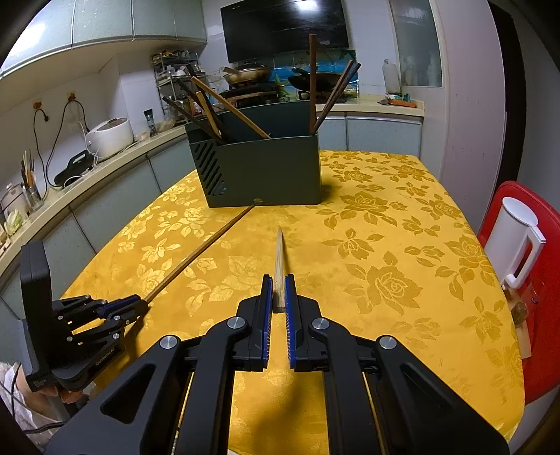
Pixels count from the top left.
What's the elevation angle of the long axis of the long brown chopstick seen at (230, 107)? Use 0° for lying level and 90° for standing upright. 53°
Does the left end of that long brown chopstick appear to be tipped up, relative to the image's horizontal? Yes
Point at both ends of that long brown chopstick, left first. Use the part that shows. (191, 77) and (269, 139)
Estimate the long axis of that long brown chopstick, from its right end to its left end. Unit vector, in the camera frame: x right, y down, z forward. x=-0.69, y=-0.50, z=-0.52
